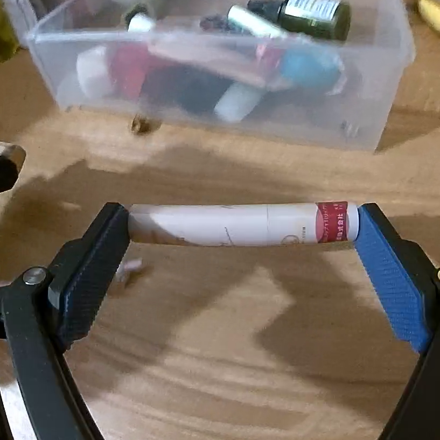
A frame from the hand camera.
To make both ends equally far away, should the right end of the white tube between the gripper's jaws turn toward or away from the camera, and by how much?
Turn it away from the camera by 3 deg.
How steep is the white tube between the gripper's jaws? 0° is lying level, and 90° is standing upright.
2 deg.
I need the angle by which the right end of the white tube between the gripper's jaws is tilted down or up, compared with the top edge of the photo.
Up by 1 deg.
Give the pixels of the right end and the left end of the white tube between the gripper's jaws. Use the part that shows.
(358,220) and (129,224)
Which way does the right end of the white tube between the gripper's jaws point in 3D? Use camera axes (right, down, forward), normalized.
(0.99, -0.01, -0.12)
